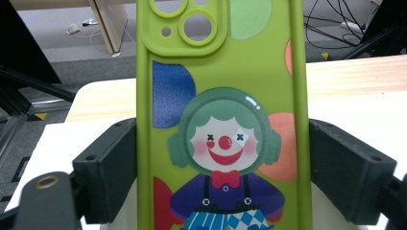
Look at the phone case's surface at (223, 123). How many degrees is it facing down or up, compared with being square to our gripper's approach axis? 19 deg up
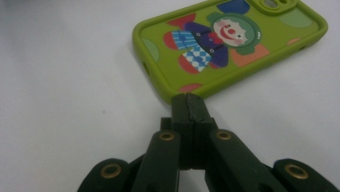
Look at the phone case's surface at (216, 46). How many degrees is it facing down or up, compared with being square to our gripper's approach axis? 43 deg up
